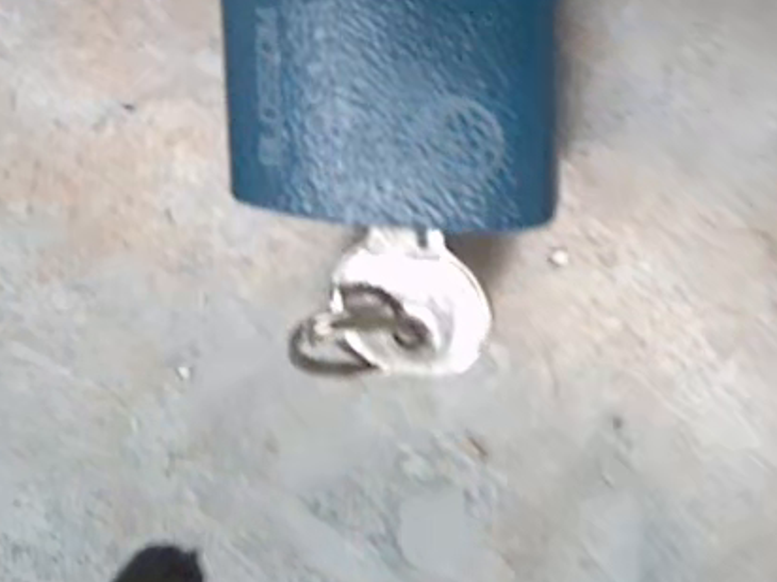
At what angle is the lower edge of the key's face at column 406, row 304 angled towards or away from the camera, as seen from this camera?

away by 34°

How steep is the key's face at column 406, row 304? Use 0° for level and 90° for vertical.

6°

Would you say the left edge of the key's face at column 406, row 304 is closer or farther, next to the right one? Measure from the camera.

farther

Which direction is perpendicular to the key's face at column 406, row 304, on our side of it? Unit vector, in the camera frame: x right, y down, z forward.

[-0.13, 0.55, -0.82]

